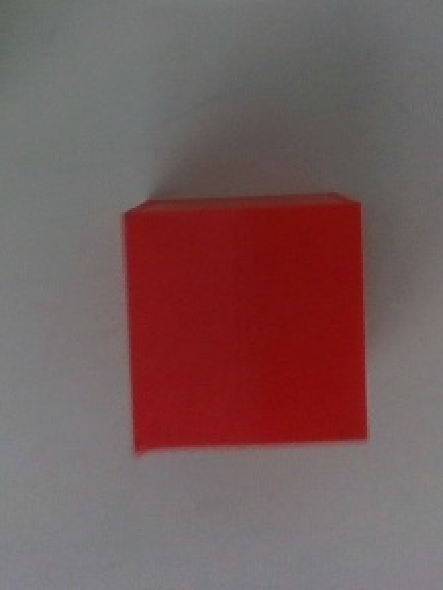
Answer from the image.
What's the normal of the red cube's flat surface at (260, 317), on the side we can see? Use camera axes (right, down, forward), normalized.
(-0.01, 0.17, -0.98)

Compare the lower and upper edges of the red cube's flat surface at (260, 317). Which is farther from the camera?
lower

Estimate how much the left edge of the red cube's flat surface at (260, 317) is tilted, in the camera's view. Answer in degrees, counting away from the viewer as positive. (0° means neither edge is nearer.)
-2

